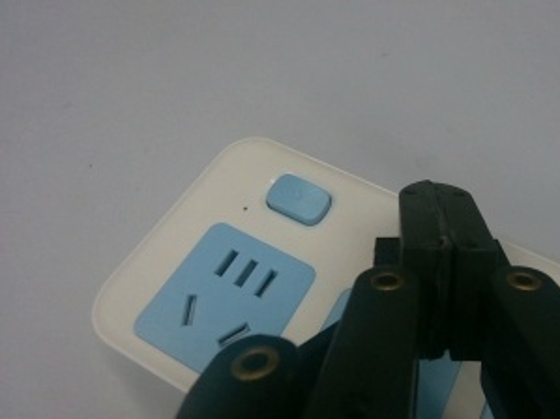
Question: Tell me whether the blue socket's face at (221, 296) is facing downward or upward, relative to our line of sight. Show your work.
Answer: Normal (right, down, forward): x=-0.21, y=-0.49, z=-0.85
Result: Upward

